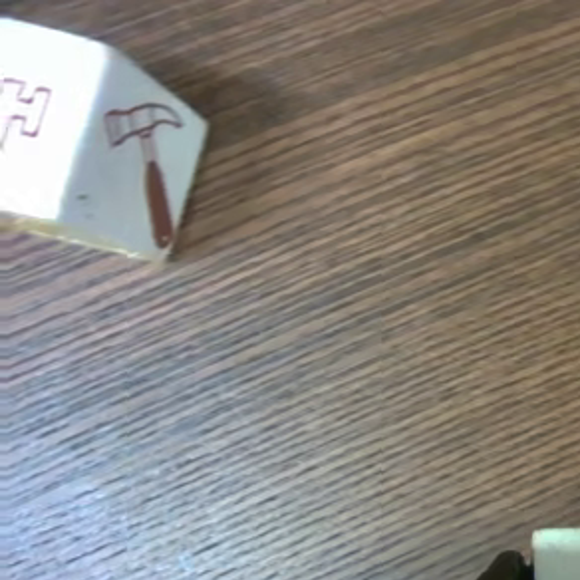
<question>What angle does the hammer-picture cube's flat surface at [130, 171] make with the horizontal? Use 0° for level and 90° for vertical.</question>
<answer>89 deg</answer>
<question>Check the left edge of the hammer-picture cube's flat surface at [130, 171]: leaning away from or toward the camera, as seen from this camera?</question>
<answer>Toward the camera</answer>
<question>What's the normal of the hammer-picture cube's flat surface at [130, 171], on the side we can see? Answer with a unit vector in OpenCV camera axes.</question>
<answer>(0.87, 0.21, -0.45)</answer>
